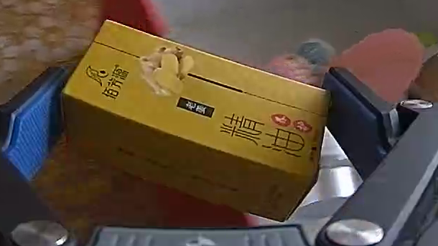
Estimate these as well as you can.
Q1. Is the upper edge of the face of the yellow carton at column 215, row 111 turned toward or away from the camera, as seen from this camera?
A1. Away.

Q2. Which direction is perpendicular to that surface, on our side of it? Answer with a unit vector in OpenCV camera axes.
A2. x=0.09, y=-0.52, z=-0.85

